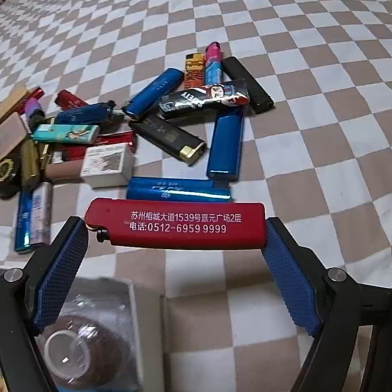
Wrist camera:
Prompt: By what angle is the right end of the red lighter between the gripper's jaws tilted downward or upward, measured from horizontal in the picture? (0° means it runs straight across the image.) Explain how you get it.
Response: Ends: right column 268, row 226; left column 83, row 219
Result: down by 2°

